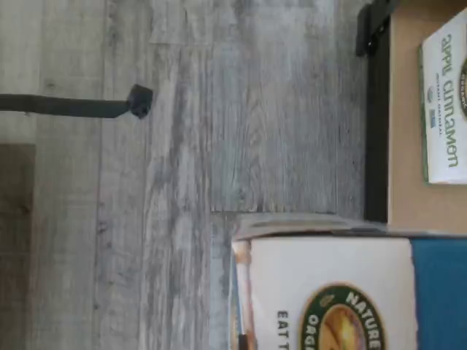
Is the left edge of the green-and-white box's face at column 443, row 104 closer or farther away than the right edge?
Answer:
Farther away.
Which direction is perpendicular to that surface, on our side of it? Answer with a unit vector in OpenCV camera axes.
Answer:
x=-1.00, y=0.02, z=-0.03
